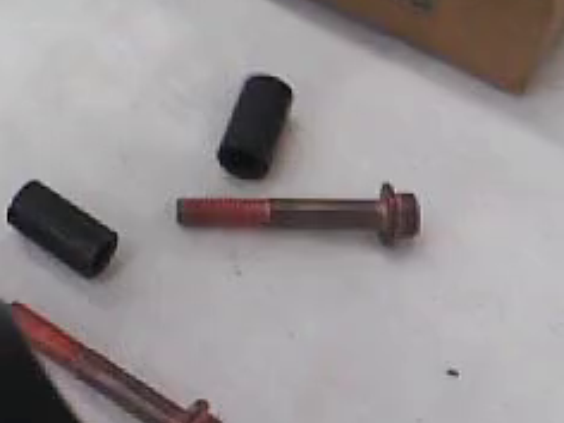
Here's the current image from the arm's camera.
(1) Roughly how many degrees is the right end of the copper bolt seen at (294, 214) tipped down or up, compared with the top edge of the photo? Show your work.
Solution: Ends: right (419, 216); left (177, 211)
Result: 1 deg down
